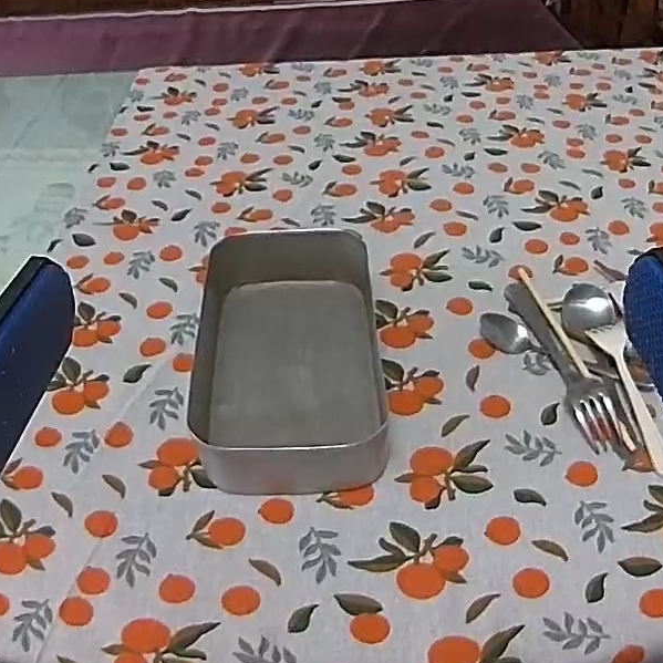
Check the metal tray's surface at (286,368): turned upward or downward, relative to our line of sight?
Up.

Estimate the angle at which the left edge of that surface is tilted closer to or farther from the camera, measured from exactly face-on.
Farther by 6 degrees.

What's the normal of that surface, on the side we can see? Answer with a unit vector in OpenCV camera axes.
(-0.04, -0.68, -0.73)

